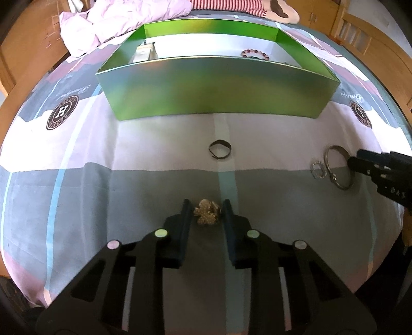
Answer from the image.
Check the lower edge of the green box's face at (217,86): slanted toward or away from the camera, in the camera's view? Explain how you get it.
Normal (right, down, forward): x=0.08, y=0.90, z=-0.43
Result: Away from the camera.
